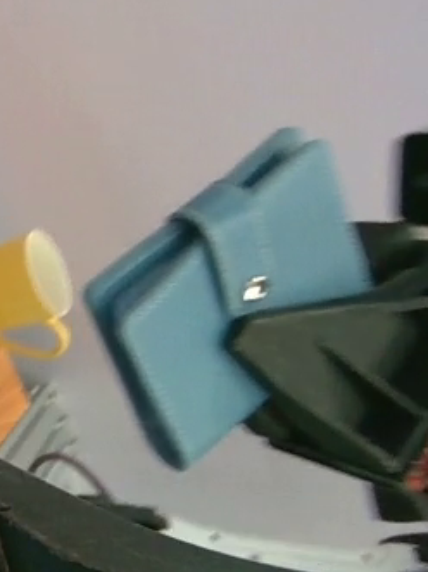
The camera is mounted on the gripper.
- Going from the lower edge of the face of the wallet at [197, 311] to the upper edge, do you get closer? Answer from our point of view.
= Yes.
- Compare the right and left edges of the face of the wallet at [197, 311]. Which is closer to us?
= The left edge.
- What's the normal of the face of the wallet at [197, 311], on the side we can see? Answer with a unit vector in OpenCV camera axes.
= (0.77, 0.16, -0.62)
